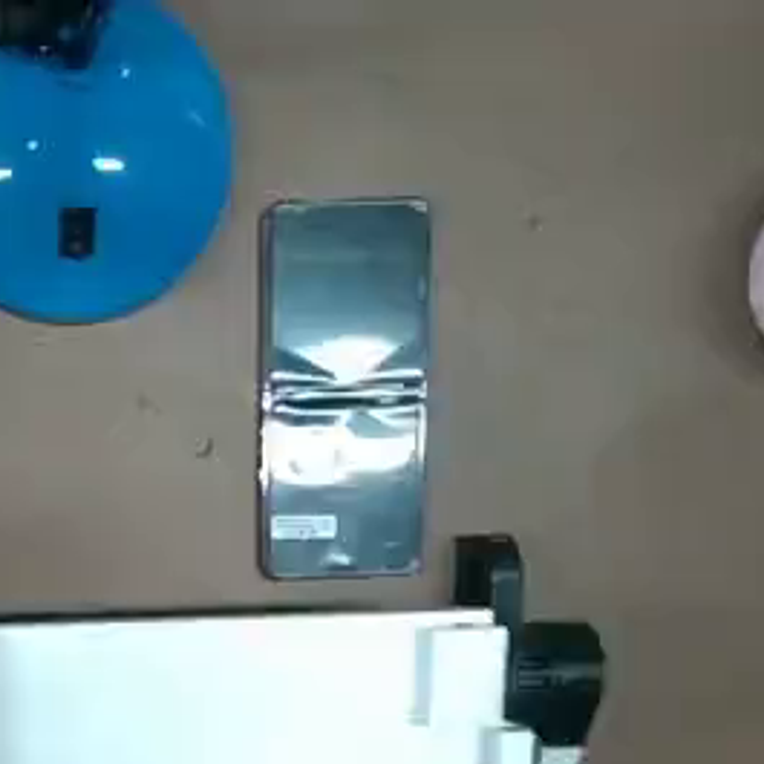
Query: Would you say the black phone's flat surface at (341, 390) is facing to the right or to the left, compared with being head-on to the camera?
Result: Right.
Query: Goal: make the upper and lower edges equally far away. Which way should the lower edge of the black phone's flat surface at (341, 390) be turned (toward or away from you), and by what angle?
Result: Turn it away from me by 4°.
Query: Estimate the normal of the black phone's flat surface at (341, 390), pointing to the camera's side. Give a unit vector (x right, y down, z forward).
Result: x=0.29, y=-0.07, z=-0.95
